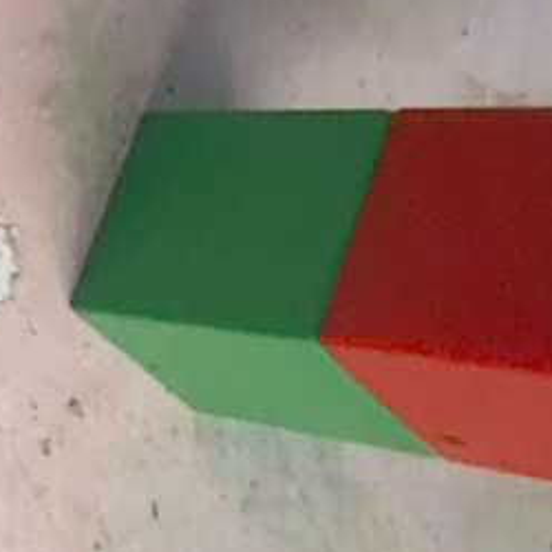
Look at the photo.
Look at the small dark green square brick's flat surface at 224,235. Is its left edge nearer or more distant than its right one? More distant
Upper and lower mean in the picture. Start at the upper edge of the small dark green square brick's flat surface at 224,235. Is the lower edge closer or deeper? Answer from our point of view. Closer
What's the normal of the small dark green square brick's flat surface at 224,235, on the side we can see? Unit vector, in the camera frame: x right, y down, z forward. [-0.47, -0.38, -0.80]
